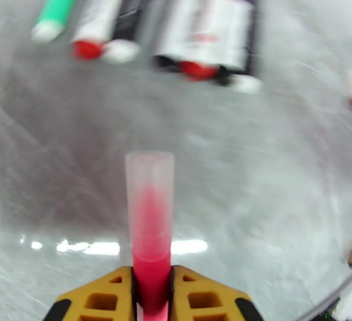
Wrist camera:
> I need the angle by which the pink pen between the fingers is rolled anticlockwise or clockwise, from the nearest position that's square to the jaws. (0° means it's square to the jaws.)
1° anticlockwise
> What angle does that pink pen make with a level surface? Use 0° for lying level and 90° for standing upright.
2°
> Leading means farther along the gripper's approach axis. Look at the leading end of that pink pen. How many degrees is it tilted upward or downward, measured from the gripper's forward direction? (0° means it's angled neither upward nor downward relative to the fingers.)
75° upward
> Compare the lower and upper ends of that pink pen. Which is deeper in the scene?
the lower end
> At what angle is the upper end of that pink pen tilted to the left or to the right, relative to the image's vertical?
2° to the left
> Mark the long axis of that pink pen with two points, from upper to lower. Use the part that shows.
(149, 152) and (153, 320)
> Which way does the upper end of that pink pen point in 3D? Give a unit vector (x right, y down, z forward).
[0.00, -0.98, -0.19]
